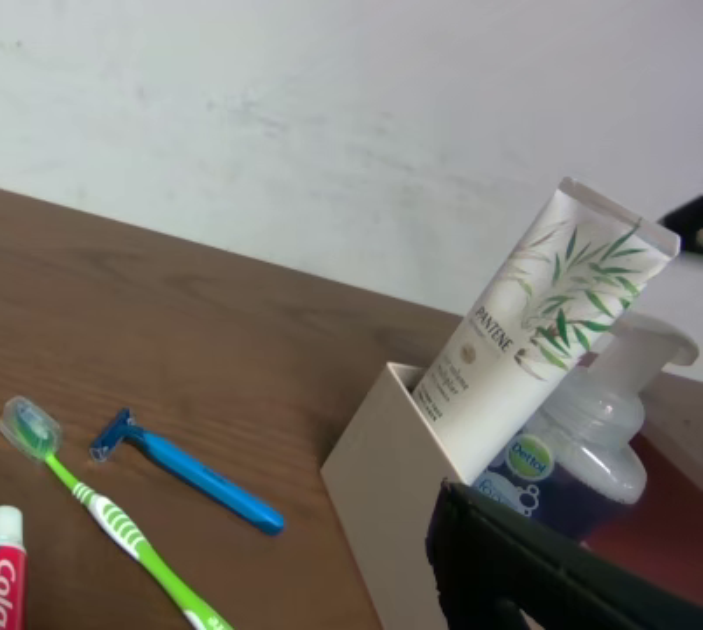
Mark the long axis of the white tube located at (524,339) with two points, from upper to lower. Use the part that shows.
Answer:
(628,201) and (434,458)
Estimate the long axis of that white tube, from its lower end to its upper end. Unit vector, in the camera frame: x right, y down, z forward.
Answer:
[0.44, -0.83, -0.34]
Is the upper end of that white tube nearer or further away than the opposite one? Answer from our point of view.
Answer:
nearer
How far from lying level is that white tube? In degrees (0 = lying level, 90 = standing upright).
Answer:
86 deg
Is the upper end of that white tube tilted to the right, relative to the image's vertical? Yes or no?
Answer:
yes
